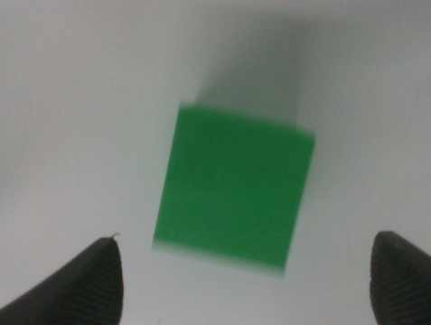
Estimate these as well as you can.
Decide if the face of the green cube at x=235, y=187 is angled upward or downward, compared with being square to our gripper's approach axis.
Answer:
upward
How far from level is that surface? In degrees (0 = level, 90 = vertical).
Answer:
1 degree
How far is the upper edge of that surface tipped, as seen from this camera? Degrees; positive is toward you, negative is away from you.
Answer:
11
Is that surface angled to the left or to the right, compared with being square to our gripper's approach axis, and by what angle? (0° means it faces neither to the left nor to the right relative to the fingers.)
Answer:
to the right by 1 degree
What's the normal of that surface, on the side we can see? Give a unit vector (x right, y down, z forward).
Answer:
x=-0.02, y=0.13, z=-0.99
